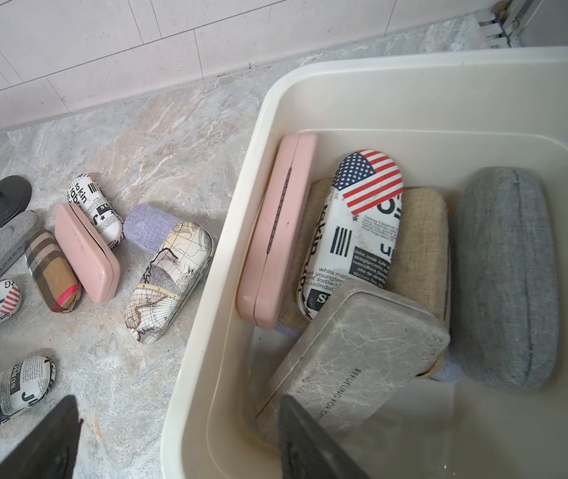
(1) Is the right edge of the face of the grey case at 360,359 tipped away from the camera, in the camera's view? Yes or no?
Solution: yes
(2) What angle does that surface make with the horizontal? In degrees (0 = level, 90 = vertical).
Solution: 43 degrees
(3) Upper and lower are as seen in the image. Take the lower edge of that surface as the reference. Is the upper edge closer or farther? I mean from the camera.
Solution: closer
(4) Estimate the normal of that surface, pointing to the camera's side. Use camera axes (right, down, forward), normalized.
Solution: (0.09, 0.30, -0.95)
